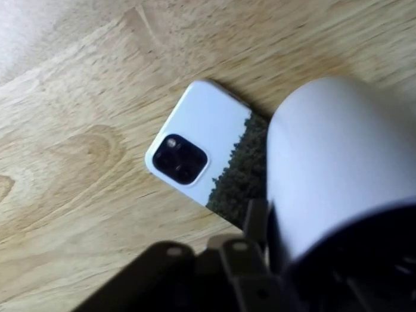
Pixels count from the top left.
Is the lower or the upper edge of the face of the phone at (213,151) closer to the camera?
Upper.

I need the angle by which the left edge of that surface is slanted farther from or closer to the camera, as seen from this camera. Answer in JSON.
{"direction": "farther", "degrees": 7}

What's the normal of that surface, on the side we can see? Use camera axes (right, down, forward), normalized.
(-0.13, 0.38, -0.92)

